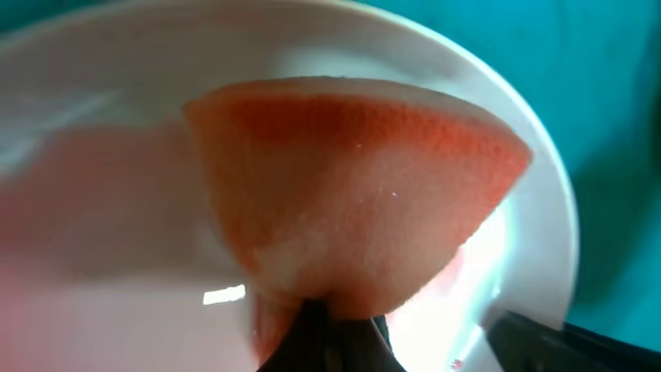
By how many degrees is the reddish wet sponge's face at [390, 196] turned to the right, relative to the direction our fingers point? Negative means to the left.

16

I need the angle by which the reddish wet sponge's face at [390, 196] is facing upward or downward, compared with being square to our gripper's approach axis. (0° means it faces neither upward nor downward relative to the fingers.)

upward by 13 deg

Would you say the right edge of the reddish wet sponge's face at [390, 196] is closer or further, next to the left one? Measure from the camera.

further

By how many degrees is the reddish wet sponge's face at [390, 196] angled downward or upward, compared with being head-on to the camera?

downward by 16 deg

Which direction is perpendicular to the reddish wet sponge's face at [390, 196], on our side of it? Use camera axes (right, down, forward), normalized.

x=0.27, y=0.22, z=-0.94

